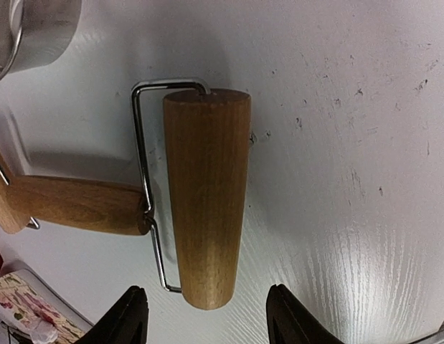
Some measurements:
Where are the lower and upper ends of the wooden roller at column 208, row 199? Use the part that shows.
column 209, row 309 and column 208, row 89

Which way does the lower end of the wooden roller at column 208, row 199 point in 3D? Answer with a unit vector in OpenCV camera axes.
(-0.02, 0.90, 0.43)

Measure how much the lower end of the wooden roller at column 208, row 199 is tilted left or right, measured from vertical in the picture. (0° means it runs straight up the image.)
0 degrees

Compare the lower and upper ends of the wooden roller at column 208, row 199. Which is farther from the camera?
lower

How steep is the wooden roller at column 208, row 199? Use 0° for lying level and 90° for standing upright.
3 degrees

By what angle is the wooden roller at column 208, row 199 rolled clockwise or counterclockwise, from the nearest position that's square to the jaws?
0 degrees

